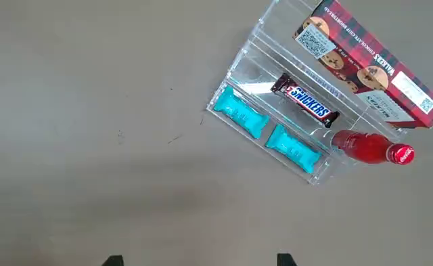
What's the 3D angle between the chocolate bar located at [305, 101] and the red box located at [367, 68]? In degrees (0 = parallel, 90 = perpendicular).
5°

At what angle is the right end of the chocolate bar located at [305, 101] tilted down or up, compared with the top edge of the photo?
down by 36°

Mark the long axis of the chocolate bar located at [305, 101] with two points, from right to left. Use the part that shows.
[334, 122] and [276, 80]

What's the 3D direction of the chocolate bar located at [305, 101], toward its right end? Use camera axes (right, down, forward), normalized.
(0.82, 0.57, 0.00)

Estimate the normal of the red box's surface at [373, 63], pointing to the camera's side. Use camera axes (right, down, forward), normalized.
(0.00, 0.05, -1.00)

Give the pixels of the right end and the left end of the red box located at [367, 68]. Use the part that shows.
[430, 127] and [310, 14]

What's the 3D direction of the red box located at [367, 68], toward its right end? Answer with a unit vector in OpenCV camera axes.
(0.77, 0.64, 0.02)

